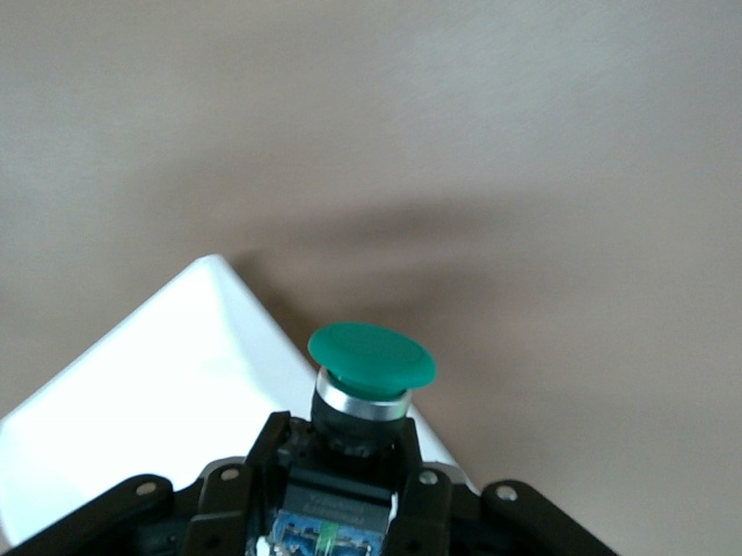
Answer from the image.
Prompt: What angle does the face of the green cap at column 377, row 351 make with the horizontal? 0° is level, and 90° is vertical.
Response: 88 degrees.

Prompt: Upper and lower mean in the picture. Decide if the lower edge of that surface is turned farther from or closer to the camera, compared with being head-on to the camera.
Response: Closer to the camera.

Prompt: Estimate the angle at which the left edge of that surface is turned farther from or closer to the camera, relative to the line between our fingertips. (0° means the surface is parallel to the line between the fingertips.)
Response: Closer to the camera by 11 degrees.

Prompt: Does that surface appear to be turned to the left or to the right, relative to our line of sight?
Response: To the right.

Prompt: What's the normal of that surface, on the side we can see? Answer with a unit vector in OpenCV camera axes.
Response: (0.18, -0.94, -0.30)

